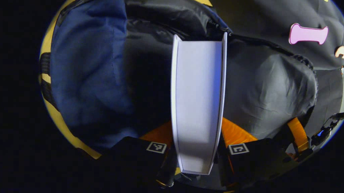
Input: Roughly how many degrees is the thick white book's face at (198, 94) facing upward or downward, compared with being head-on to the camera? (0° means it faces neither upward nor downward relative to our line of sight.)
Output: Down by 10°.
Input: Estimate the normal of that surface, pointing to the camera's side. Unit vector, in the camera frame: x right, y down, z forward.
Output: (-0.31, 0.19, -0.93)
